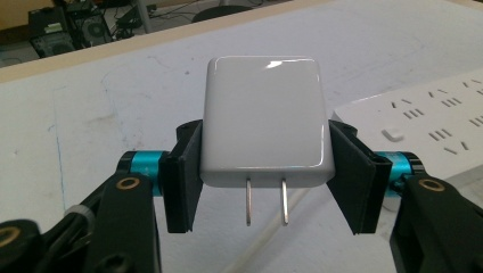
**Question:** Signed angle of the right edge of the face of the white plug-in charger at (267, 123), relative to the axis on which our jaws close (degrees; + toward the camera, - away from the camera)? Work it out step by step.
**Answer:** Normal (right, down, forward): (-0.02, -0.43, -0.90)
Line between the fingertips: (1.00, 0.01, 0.00)
Result: 1

